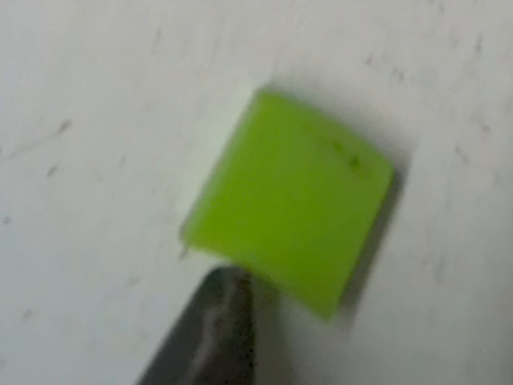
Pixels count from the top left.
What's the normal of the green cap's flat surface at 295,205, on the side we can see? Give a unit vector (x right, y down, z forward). x=0.07, y=0.11, z=-0.99
